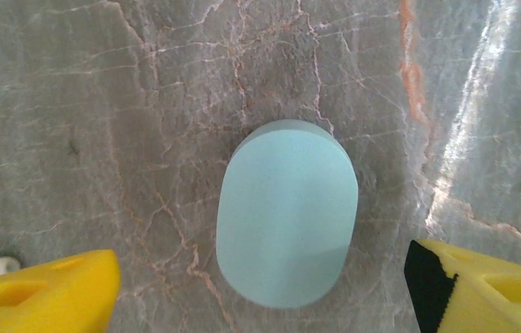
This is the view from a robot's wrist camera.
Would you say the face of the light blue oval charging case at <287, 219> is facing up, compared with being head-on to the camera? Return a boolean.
false
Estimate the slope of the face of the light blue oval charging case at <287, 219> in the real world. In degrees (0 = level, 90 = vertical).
1°
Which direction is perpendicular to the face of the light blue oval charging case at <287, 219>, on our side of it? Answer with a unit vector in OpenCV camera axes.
[-0.08, 0.32, -0.94]
